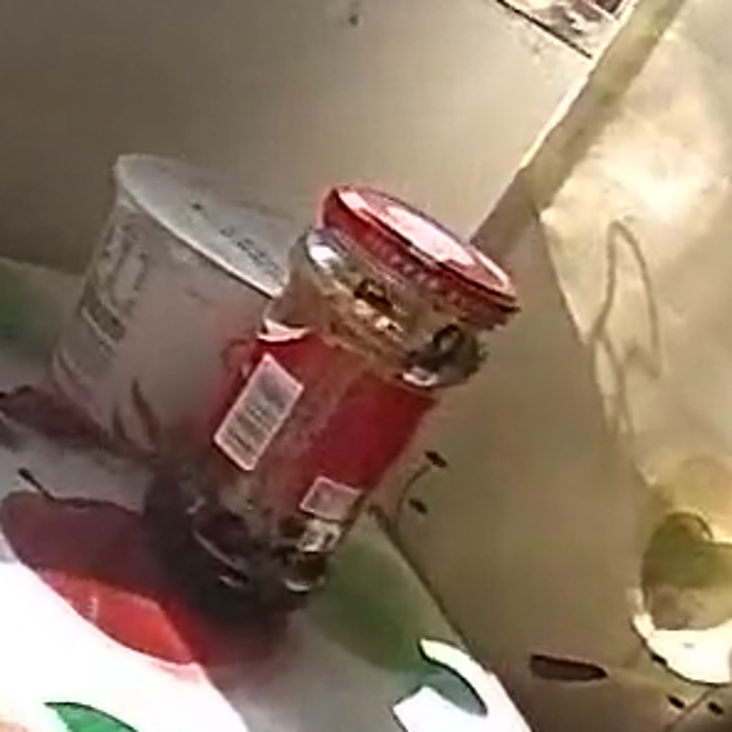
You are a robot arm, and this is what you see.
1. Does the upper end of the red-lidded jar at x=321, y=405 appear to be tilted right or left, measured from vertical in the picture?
right
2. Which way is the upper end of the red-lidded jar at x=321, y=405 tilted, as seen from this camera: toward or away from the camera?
toward
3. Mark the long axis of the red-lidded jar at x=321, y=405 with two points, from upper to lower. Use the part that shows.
x=431, y=219 and x=210, y=593
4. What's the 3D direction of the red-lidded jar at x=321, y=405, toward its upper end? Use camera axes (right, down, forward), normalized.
(0.50, -0.82, -0.27)
